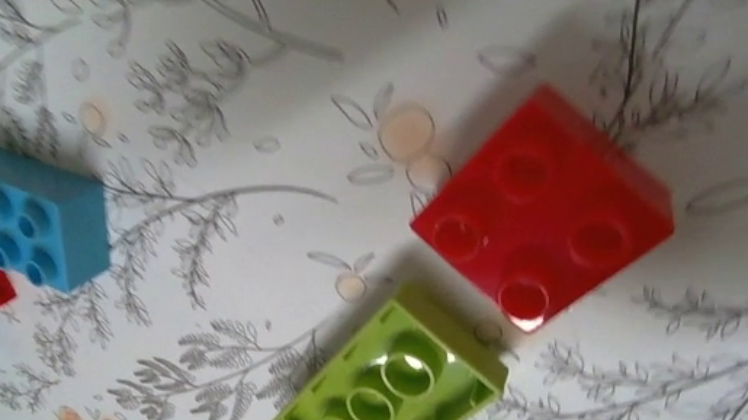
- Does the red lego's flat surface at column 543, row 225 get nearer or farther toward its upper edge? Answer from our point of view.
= Nearer
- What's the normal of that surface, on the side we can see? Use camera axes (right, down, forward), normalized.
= x=-0.34, y=0.26, z=-0.90
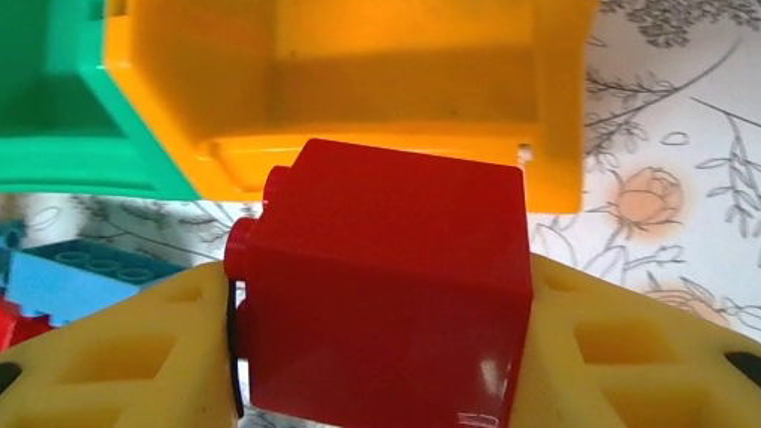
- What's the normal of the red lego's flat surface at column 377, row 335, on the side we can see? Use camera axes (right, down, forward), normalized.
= x=-0.11, y=0.48, z=-0.87
